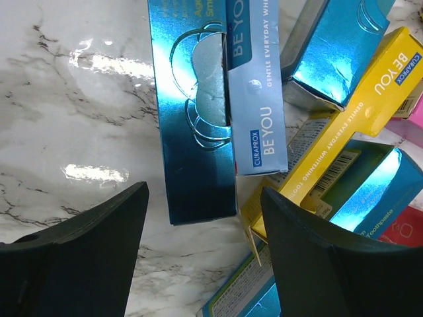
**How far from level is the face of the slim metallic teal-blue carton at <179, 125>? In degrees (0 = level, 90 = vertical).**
1°

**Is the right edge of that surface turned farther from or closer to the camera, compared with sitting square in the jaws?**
Farther

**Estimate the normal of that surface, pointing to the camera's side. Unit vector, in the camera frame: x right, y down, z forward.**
[0.14, 0.17, -0.97]

